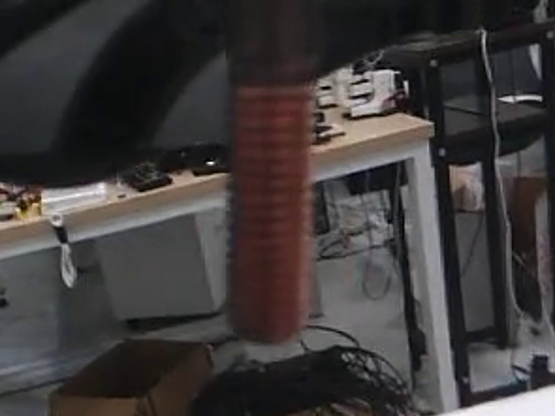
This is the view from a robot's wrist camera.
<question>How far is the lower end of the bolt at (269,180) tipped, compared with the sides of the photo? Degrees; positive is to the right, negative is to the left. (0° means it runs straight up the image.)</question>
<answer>0</answer>
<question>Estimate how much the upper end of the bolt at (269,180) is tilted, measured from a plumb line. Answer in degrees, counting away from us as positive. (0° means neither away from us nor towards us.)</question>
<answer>4</answer>
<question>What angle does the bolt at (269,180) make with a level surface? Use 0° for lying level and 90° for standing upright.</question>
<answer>79 degrees.</answer>
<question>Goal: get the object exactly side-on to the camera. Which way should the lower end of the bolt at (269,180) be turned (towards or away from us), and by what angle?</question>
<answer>Turn it towards us by 7 degrees.</answer>
